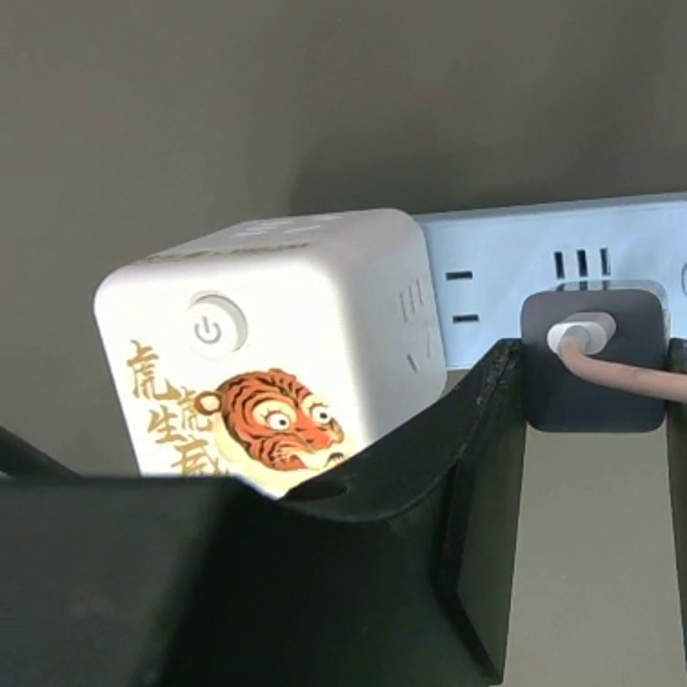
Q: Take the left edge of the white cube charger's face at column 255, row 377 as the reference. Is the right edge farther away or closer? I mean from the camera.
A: closer
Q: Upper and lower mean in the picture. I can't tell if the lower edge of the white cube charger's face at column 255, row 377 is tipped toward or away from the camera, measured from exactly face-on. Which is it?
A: away from the camera
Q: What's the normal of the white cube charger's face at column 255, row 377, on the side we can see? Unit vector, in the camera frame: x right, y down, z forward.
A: (-0.35, 0.35, -0.87)
